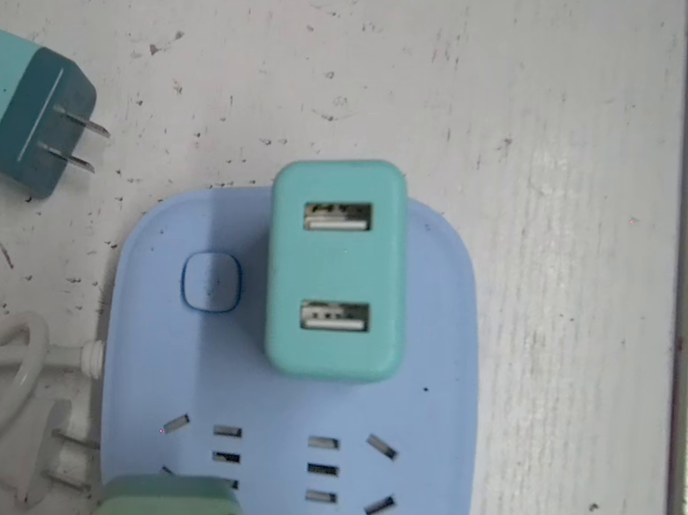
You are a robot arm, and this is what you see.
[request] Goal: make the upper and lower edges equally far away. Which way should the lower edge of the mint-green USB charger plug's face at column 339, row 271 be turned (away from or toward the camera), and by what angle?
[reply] turn it away from the camera by 8°
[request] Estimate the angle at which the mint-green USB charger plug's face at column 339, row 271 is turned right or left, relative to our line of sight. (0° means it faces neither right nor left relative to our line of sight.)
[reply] right by 3°
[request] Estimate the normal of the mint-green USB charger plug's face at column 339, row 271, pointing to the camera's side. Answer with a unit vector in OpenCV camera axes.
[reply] x=0.05, y=-0.16, z=-0.99
